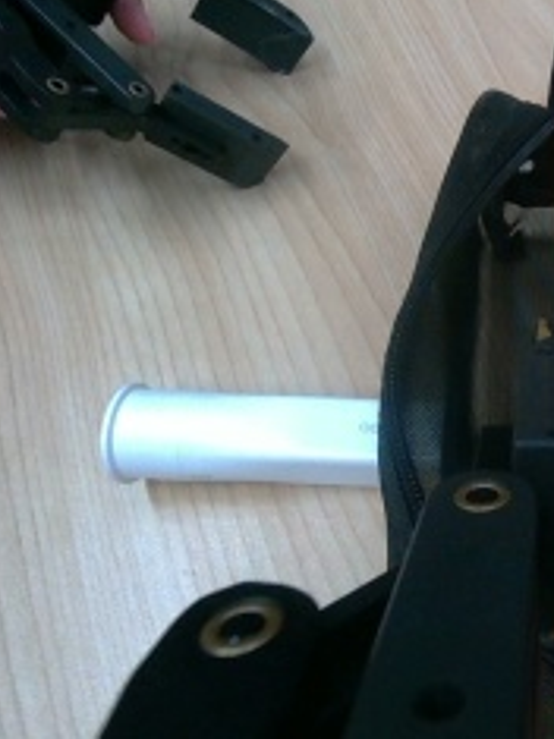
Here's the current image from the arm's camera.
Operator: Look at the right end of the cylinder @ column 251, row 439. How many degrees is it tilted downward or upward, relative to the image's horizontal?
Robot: down by 2 degrees
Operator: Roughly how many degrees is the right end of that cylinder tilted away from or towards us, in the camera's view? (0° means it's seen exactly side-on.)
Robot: towards by 19 degrees
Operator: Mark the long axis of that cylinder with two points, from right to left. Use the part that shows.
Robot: column 382, row 442 and column 100, row 435
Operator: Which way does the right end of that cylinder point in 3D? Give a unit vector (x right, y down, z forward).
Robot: x=0.95, y=0.04, z=-0.30
